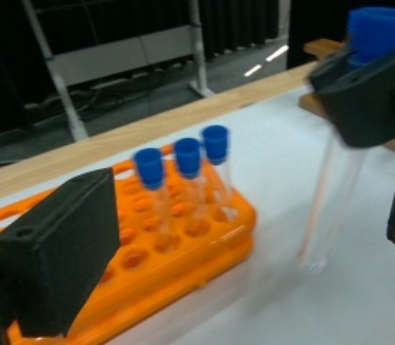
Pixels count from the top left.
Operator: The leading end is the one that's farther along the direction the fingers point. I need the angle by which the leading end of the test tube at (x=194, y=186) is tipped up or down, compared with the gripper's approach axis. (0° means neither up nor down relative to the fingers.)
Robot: 62° down
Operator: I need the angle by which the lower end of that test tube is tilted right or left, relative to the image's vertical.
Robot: 11° right
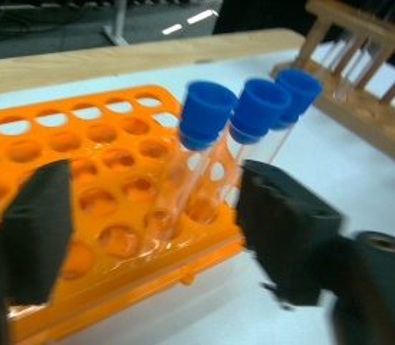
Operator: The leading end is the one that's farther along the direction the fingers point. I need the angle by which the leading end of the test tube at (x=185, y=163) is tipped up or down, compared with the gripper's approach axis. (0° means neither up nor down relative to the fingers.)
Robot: 58° down
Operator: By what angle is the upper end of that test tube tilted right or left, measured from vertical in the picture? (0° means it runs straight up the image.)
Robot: 21° right
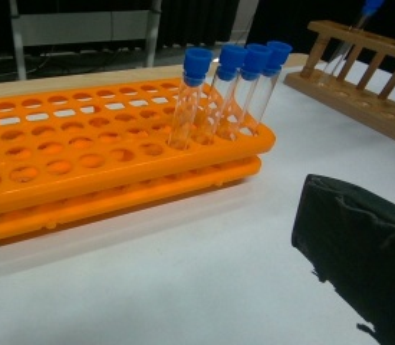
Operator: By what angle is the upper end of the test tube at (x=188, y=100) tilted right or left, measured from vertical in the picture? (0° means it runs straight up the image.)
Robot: 14° right
